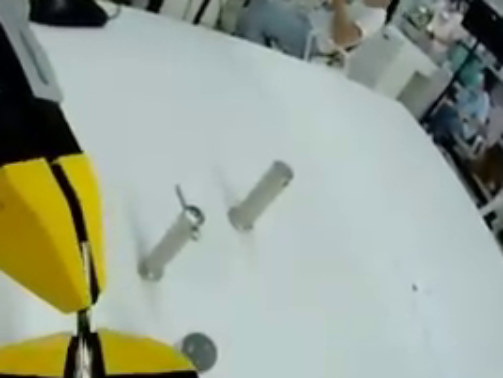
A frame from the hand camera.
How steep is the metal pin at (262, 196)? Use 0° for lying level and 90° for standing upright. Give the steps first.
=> Ends: upper (288, 166); lower (235, 226)
Axis, lower to upper (right, down, forward): x=0.56, y=-0.64, z=-0.53
Up: x=0.54, y=-0.64, z=-0.55
Result: 89 degrees
